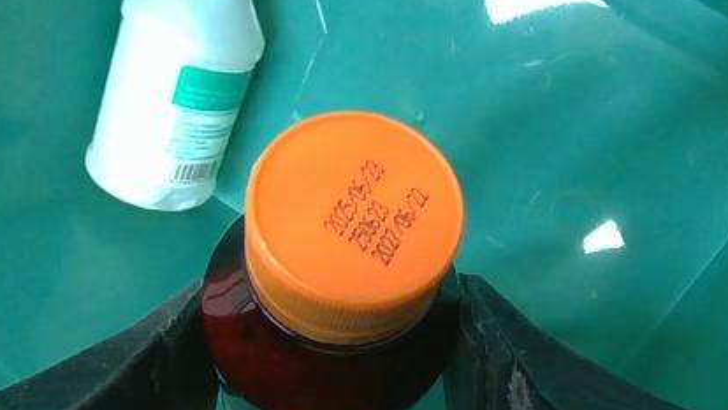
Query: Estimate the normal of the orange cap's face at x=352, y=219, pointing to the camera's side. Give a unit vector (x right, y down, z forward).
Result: (0.14, -0.46, -0.88)
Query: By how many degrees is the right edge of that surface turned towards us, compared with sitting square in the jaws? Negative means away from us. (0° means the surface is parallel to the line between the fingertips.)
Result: -7
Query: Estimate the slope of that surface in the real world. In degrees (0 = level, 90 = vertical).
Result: 55 deg
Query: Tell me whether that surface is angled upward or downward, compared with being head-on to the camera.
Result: Upward
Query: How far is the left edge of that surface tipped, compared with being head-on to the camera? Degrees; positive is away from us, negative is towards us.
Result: -8
